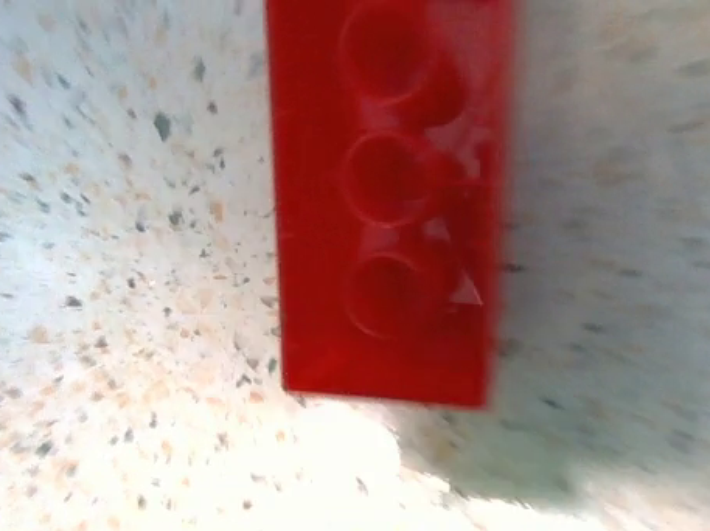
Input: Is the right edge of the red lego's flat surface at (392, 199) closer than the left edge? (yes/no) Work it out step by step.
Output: Normal (right, down, forward): x=-0.30, y=0.12, z=-0.95
Result: Yes
